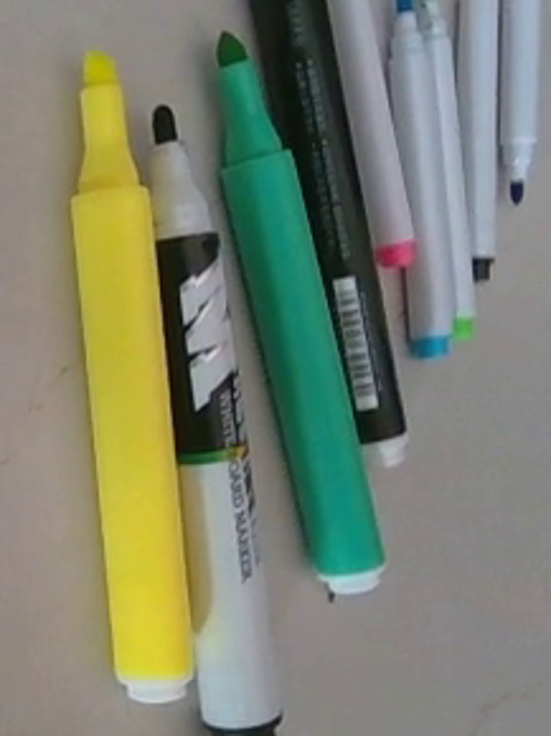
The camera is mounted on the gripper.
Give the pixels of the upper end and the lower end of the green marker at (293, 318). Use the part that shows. (226, 33) and (355, 594)
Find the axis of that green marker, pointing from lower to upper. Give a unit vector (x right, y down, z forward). [-0.23, -0.96, -0.15]
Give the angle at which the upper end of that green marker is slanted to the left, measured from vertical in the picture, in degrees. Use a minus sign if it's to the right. 13
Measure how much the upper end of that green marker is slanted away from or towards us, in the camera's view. 7 deg towards us
